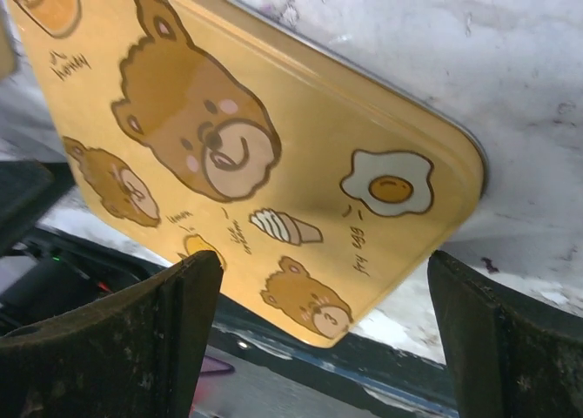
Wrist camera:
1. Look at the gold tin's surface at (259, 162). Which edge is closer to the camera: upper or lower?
upper
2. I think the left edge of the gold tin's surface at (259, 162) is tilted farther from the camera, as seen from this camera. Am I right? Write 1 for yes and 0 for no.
1
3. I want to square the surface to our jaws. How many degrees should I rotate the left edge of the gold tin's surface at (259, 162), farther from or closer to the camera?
turn it 24° closer to the camera
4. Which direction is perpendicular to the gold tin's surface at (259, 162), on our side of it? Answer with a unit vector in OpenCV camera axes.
x=-0.48, y=0.65, z=-0.58
